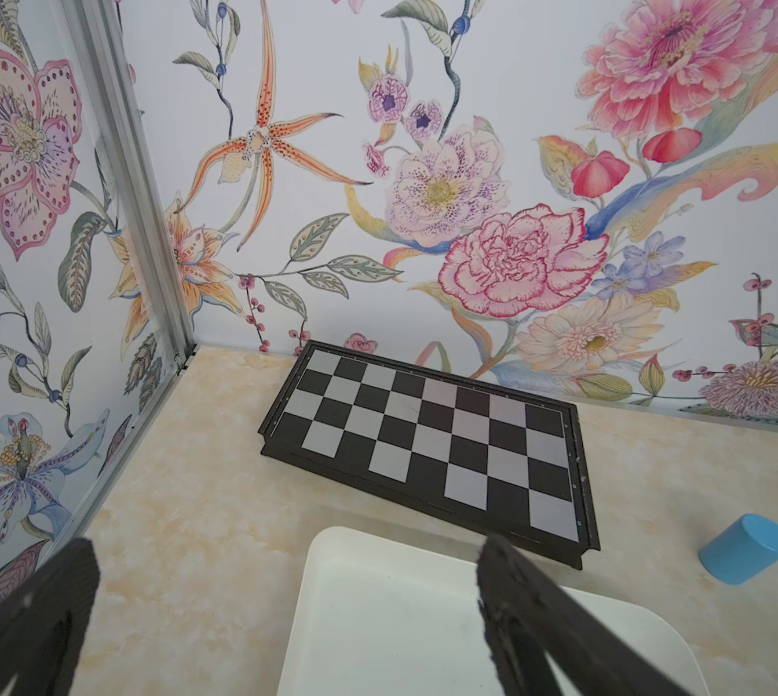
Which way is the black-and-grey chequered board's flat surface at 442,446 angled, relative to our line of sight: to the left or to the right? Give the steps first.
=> Normal (right, down, forward): [0.11, -0.76, -0.64]
Result: Right.
